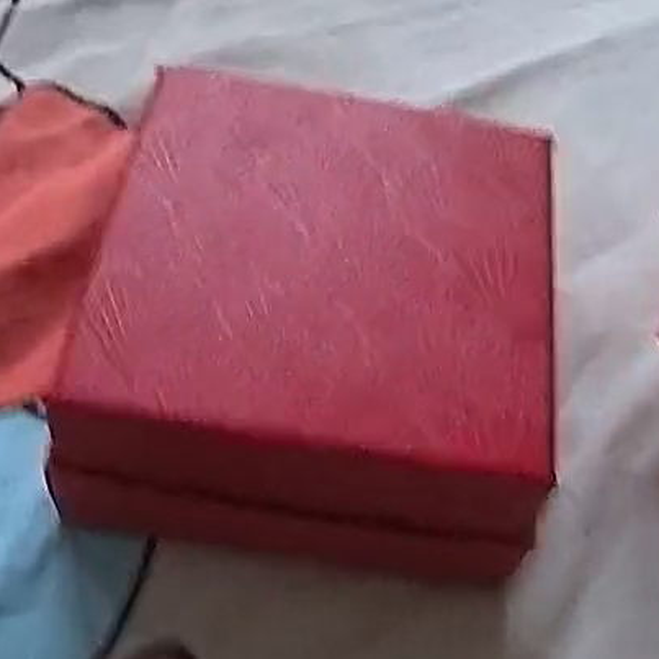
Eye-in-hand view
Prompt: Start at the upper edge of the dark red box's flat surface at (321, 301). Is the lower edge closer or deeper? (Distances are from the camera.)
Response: closer

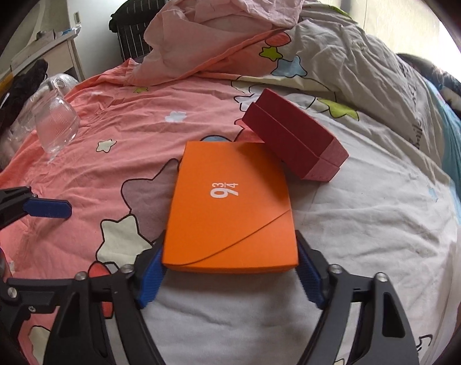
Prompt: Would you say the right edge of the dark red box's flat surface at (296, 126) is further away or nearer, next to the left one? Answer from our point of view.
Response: nearer

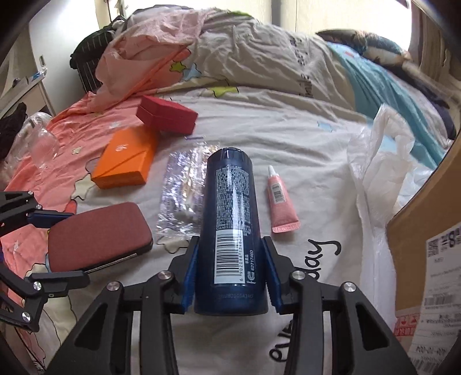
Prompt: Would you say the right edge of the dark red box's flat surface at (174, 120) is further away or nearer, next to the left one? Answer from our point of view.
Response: further away

